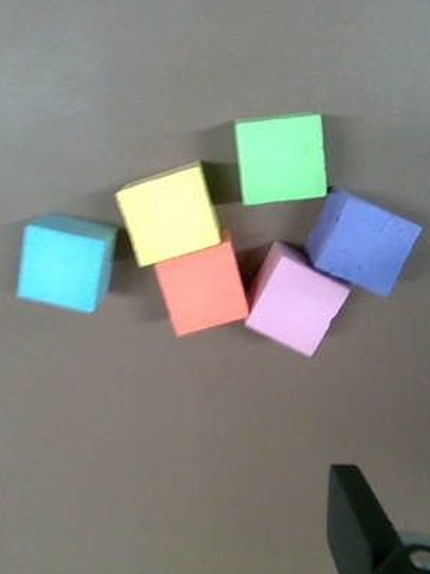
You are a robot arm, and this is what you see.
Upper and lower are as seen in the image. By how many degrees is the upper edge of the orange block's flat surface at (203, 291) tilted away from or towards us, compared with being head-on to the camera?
17° towards us
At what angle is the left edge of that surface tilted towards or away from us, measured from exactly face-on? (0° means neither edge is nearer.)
1° away from us
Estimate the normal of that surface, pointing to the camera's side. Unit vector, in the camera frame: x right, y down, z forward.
[0.00, 0.28, -0.96]
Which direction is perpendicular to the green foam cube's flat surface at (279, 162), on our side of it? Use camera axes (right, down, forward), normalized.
[0.00, 0.27, -0.96]
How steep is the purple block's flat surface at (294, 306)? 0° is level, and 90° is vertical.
1°
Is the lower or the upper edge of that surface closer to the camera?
the upper edge
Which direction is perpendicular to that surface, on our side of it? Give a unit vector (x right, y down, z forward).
[-0.01, 0.27, -0.96]
